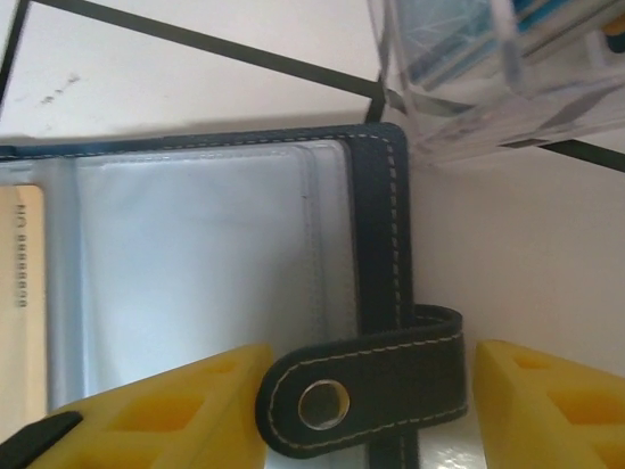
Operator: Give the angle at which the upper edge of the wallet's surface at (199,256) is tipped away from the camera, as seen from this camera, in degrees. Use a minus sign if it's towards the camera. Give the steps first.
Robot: Normal (right, down, forward): x=-0.27, y=0.07, z=-0.96
Result: -7
